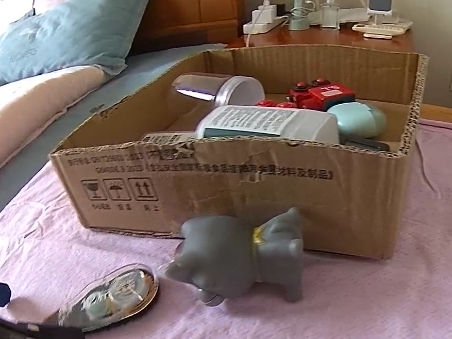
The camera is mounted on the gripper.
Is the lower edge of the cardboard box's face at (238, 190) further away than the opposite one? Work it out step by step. Normal (right, down, forward): [-0.41, 0.51, -0.75]
Result: Yes
